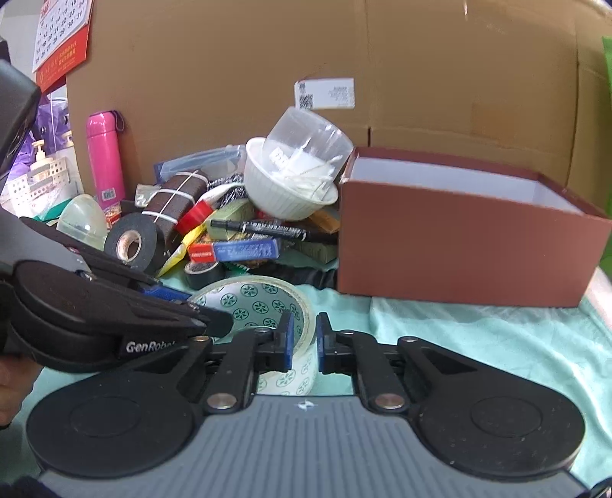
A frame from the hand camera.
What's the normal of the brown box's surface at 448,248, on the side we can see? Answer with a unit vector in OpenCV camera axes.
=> [-0.22, 0.52, -0.82]
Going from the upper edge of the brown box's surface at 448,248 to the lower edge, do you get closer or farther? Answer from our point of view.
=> farther
